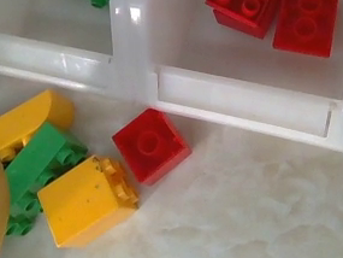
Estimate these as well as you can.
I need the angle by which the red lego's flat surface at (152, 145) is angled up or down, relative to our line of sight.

5 degrees up

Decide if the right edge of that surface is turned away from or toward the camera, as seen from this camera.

Toward

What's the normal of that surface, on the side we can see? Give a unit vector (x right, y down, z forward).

(-0.29, -0.11, -0.95)

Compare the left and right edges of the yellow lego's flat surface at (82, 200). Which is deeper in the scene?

Left

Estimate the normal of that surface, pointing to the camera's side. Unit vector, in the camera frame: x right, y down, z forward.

(-0.25, -0.19, -0.95)

